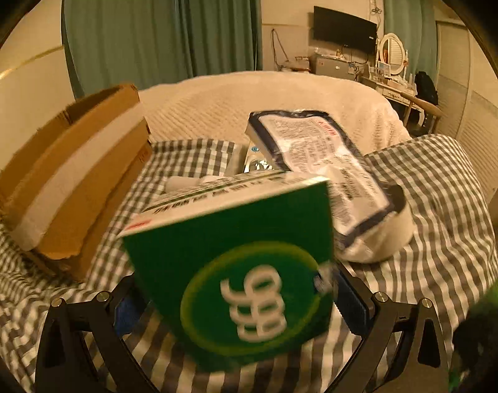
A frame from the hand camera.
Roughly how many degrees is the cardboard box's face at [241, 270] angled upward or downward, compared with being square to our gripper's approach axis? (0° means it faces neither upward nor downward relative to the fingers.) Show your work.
Normal (right, down, forward): x=0.24, y=0.13, z=-0.96
Fingers: x=-0.05, y=-0.24, z=0.97
Result: 6° upward
